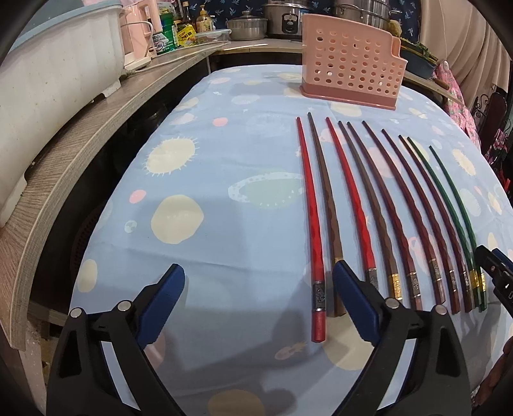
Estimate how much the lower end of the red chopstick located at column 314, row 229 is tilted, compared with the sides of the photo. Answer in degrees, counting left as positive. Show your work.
Ends: lower column 318, row 342; upper column 297, row 117
Result: -5
